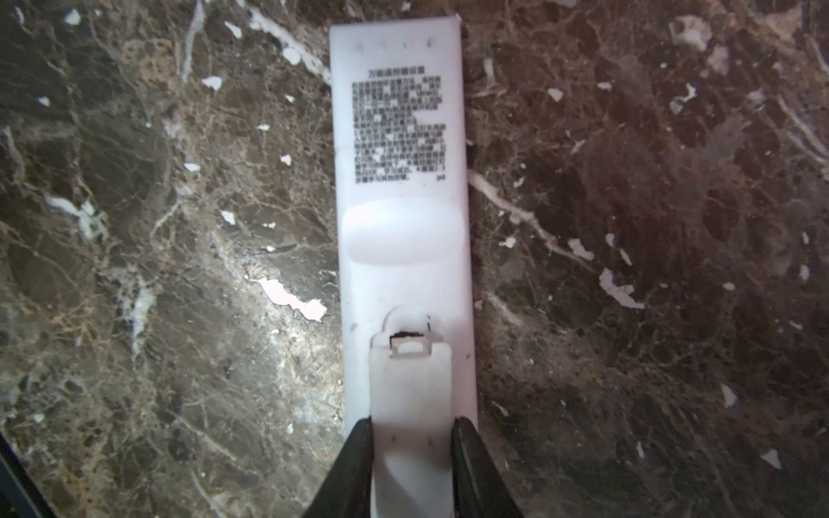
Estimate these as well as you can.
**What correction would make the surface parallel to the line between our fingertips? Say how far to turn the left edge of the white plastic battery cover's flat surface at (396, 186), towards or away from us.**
Turn it towards us by 2 degrees.

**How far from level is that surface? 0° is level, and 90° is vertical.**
1 degree.

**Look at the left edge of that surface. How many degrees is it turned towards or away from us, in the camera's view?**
Away by 4 degrees.

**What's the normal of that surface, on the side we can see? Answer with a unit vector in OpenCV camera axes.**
x=-0.01, y=-0.05, z=-1.00

